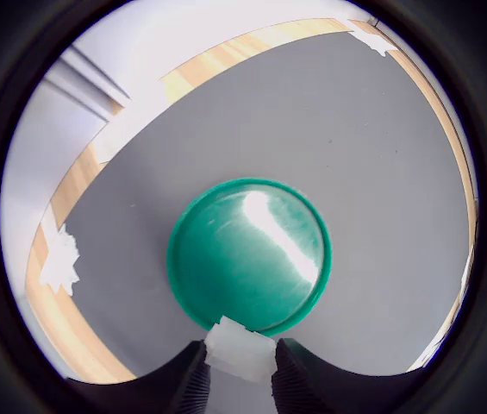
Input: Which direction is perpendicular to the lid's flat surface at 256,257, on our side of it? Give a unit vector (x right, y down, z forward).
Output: [-0.02, -0.05, -1.00]
